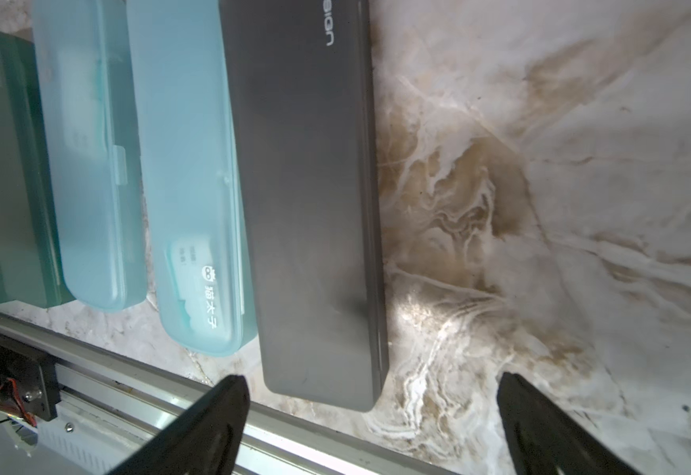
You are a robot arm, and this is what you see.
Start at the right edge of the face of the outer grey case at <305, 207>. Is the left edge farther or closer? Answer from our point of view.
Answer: farther
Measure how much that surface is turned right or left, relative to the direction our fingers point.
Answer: left by 19°
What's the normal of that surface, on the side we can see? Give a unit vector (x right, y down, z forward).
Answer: [-0.42, 0.16, -0.89]
